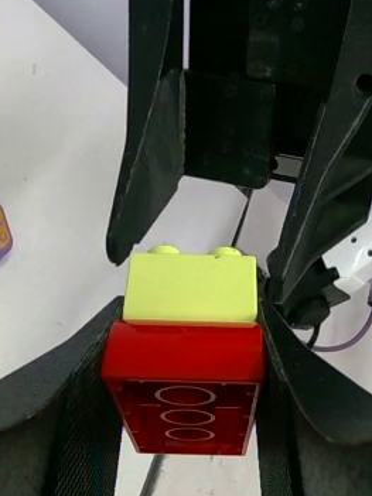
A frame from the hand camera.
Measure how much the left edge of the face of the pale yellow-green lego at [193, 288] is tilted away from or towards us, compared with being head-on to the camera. Away by 1°.
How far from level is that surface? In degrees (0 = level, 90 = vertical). 41°.
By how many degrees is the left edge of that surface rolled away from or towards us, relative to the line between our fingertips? Towards by 1°.
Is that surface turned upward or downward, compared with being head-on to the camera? Up.
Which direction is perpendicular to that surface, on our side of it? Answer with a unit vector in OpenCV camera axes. (-0.03, -0.53, -0.85)
